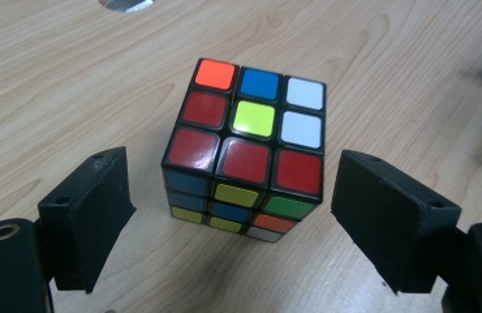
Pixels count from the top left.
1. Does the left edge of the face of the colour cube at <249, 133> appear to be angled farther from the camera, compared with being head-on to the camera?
no
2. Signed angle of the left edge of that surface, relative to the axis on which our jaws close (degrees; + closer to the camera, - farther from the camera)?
3
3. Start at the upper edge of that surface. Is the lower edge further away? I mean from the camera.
no
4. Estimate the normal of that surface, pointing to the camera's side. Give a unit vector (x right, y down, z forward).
[0.16, -0.48, -0.87]
